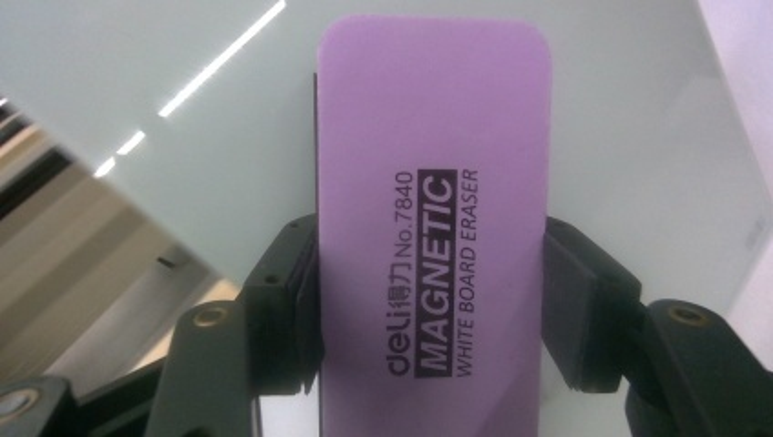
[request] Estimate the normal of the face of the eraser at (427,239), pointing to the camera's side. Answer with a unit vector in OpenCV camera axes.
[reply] x=0.05, y=0.08, z=-1.00
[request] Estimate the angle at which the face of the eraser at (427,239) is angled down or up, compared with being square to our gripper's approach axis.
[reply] Up by 13°
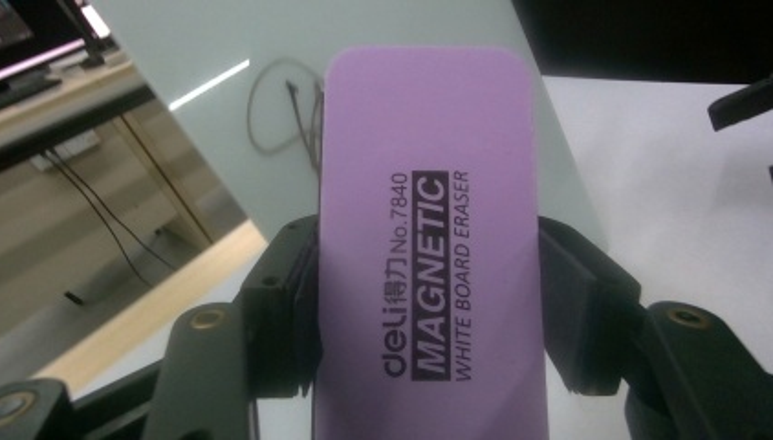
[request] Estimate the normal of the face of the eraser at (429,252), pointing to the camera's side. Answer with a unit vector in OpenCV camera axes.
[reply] x=0.02, y=-0.10, z=-0.99
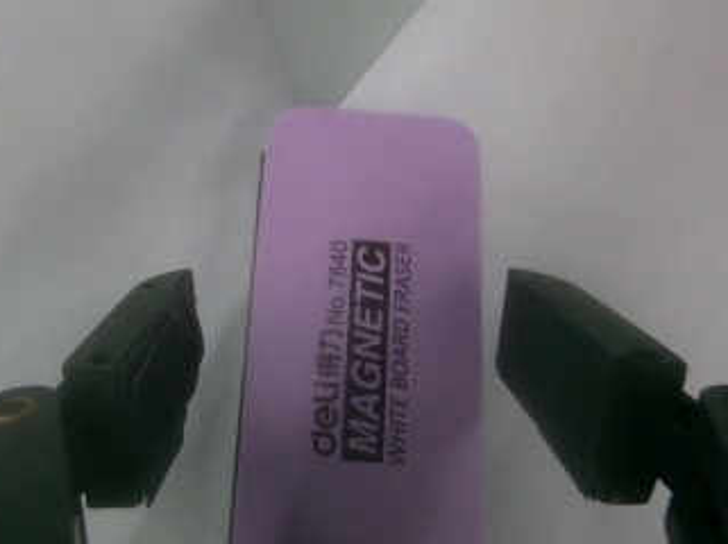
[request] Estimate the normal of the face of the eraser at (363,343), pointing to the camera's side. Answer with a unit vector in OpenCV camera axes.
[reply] x=0.16, y=-0.23, z=-0.96
